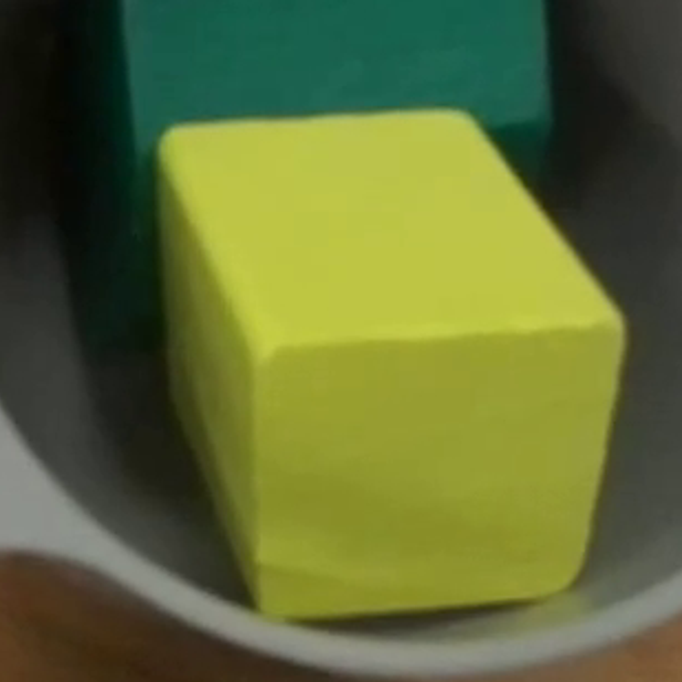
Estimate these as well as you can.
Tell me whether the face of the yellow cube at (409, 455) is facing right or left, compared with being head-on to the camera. Right
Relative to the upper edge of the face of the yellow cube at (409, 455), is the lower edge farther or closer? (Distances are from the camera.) Farther
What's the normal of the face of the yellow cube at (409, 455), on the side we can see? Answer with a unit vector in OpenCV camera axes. [0.27, 0.52, -0.81]
